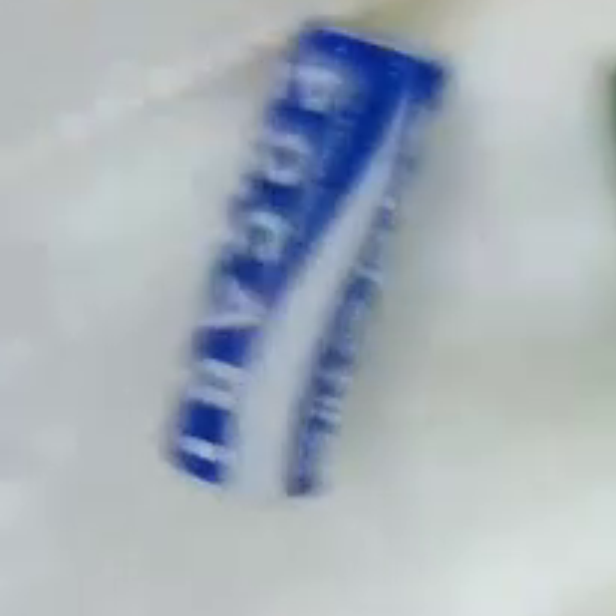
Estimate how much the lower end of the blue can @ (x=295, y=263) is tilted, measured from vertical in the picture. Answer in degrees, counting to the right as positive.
-17
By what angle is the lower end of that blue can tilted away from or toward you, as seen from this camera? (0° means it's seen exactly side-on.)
4 deg away from me
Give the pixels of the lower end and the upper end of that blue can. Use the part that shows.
(x=237, y=493) and (x=374, y=38)
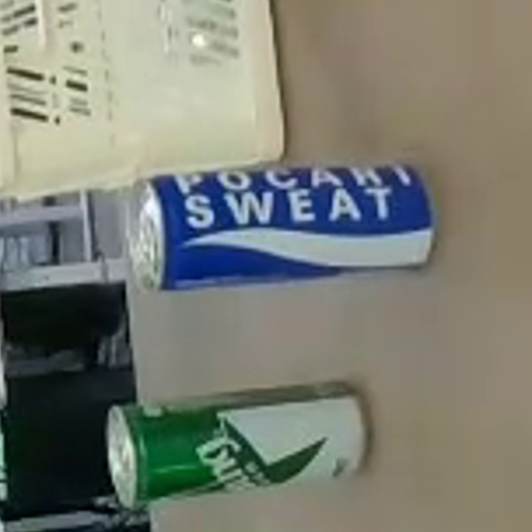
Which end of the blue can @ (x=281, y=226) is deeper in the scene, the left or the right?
The right end
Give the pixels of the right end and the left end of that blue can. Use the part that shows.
(x=432, y=212) and (x=131, y=244)
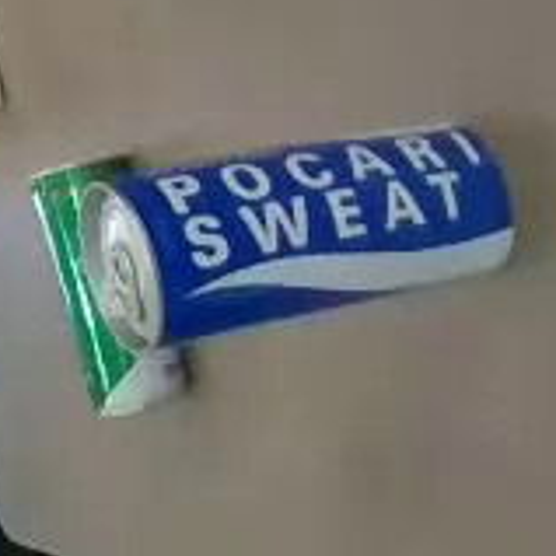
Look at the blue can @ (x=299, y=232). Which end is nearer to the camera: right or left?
The left end
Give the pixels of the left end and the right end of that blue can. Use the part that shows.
(x=92, y=285) and (x=507, y=188)
